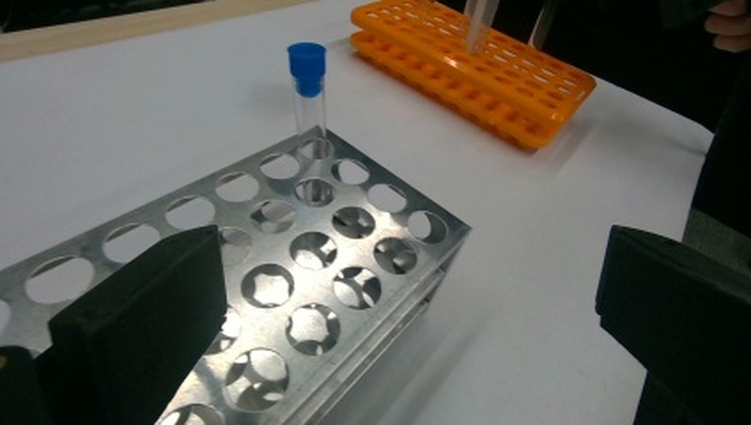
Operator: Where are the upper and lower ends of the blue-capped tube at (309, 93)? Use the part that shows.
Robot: (305, 43) and (313, 139)
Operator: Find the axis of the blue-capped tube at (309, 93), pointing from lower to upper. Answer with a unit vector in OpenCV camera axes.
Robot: (0.06, -0.65, -0.76)
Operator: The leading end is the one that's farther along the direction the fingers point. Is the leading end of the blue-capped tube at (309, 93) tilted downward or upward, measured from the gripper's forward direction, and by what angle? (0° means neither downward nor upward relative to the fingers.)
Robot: 59 deg downward.
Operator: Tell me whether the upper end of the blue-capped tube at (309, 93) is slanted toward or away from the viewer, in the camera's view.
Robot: Toward the viewer.
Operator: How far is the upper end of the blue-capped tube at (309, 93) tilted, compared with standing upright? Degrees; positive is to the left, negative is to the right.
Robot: 7
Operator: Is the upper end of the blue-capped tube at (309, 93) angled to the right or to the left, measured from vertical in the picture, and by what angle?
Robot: 5 deg to the left.
